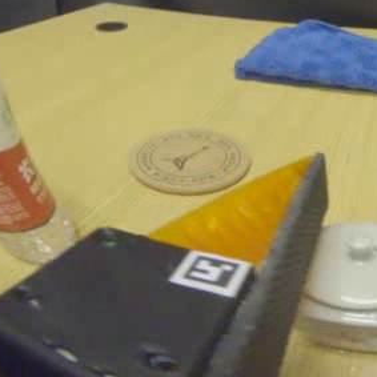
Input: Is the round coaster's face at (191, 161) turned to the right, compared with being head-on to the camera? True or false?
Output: false
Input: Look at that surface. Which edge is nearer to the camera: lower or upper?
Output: the lower edge
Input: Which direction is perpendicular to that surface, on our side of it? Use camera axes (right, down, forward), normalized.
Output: [-0.15, -0.78, -0.61]
